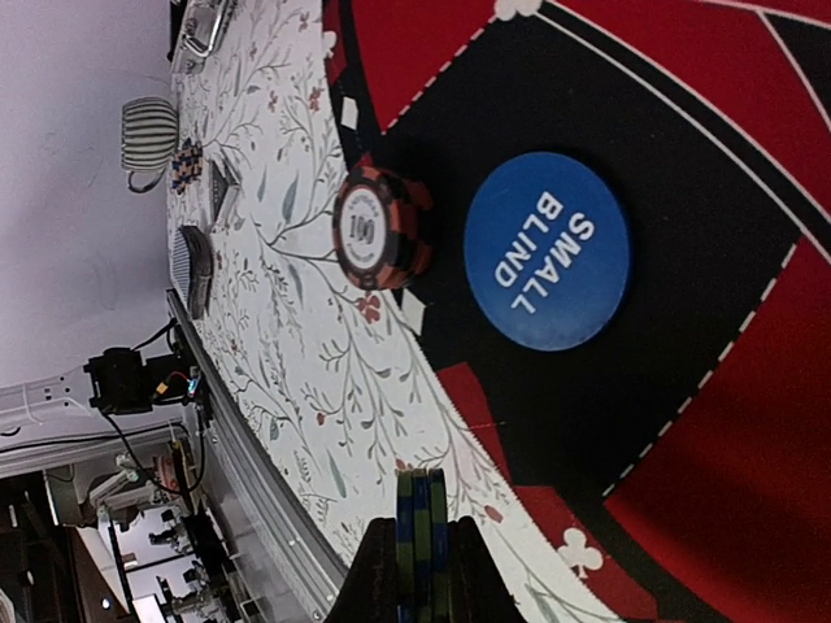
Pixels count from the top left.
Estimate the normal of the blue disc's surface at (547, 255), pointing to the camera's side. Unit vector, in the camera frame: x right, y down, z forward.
x=-0.77, y=0.14, z=-0.62

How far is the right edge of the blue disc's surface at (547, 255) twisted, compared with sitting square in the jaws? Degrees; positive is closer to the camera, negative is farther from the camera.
50

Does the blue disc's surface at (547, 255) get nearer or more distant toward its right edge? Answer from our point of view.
nearer

